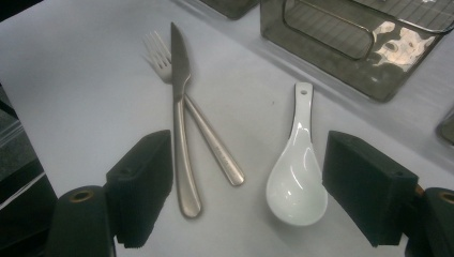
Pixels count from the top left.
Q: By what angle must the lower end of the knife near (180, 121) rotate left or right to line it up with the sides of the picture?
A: Turn it 2° left.
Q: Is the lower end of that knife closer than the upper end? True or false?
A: True.
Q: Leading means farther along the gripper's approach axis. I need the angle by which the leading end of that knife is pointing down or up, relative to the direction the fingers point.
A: 44° up.
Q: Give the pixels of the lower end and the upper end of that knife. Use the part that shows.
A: (184, 218) and (177, 23)
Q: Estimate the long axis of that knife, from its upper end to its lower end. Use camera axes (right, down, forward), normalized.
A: (0.12, 0.88, -0.46)
